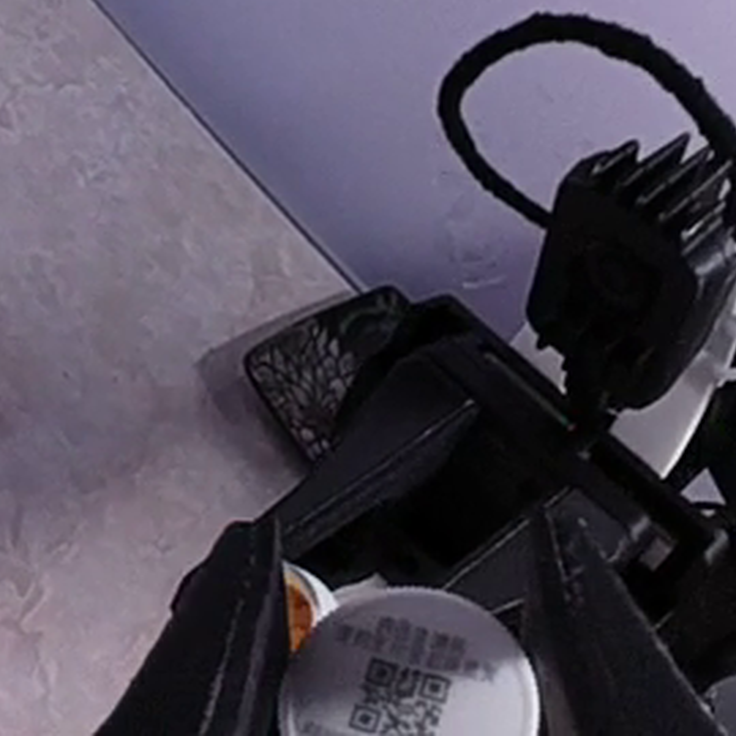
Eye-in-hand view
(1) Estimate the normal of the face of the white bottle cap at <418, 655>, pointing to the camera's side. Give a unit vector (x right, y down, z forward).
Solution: [0.01, -0.53, -0.85]
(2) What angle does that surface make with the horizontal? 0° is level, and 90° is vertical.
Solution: 38 deg
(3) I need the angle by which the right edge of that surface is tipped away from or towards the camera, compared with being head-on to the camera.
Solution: 3 deg away
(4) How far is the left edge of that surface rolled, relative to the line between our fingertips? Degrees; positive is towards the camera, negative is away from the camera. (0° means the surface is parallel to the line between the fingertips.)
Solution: 3
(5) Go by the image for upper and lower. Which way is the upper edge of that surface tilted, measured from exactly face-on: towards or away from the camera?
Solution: Away
